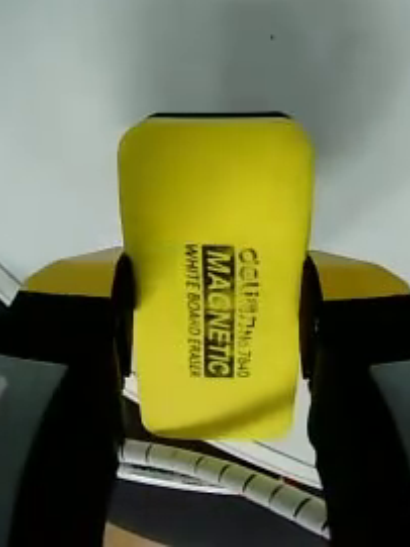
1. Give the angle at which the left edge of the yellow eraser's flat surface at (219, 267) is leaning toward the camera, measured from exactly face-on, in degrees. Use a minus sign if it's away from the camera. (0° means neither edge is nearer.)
-1
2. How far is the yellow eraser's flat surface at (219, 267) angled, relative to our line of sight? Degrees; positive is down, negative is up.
21
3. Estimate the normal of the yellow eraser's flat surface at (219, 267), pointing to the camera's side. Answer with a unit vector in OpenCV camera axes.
x=-0.05, y=0.38, z=-0.92
